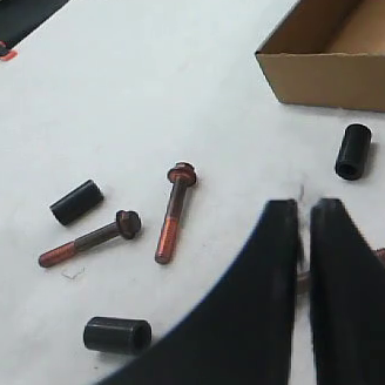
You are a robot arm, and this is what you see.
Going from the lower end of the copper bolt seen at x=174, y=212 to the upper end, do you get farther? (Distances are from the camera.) yes
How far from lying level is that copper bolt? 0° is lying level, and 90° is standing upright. 4°
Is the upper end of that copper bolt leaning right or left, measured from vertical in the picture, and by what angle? right by 13°
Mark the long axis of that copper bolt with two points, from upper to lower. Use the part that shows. x=185, y=162 and x=162, y=263
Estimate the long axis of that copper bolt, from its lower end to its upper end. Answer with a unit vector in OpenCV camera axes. (0.14, -0.77, 0.63)
